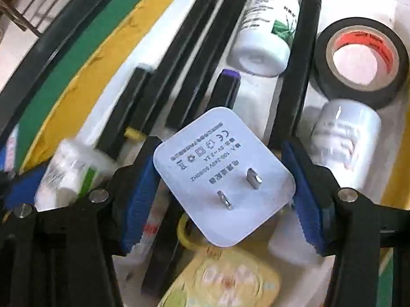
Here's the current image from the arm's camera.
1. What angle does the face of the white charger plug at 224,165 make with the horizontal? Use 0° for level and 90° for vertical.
11°
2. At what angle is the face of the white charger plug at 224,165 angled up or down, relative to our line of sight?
up by 17°
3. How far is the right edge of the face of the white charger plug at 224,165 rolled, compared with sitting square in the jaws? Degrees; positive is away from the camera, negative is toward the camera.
-4
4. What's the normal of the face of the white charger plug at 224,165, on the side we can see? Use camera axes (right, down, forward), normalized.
[-0.12, -0.33, -0.94]
